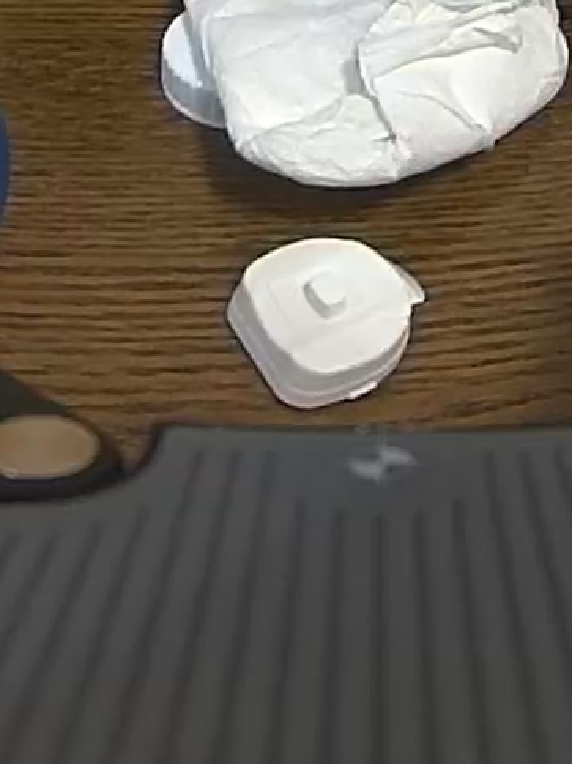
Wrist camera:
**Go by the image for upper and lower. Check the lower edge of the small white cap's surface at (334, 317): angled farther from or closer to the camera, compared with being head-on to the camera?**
closer

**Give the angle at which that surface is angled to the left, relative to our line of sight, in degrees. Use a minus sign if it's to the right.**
-2

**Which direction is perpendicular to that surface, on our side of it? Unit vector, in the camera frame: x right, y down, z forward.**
x=0.00, y=-0.52, z=-0.85

